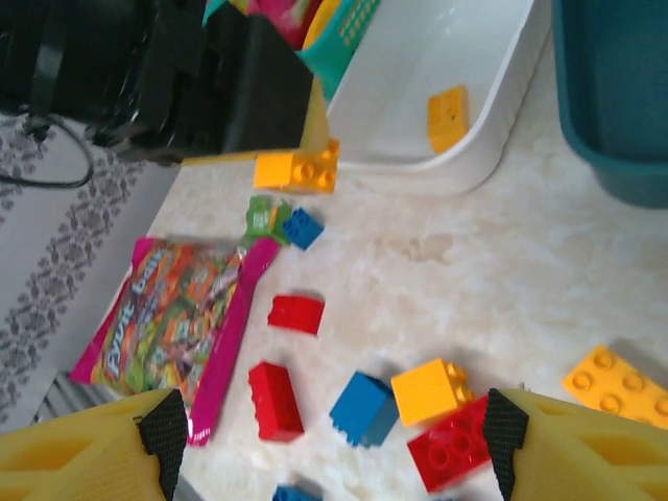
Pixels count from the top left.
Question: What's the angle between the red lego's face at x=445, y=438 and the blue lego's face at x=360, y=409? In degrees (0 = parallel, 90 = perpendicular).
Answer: 2 degrees

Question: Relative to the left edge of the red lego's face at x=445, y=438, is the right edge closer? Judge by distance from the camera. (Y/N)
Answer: Y

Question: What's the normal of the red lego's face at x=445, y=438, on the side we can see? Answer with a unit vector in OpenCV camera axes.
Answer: [-0.60, -0.41, -0.69]

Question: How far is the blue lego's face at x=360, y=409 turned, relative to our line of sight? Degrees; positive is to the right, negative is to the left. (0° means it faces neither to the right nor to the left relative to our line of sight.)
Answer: -33

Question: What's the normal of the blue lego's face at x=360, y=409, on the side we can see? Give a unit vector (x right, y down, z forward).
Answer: [-0.59, -0.39, -0.71]

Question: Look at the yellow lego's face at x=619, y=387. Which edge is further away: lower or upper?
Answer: Upper

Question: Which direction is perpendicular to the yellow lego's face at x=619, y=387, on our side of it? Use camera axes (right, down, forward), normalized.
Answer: [-0.62, -0.42, -0.66]

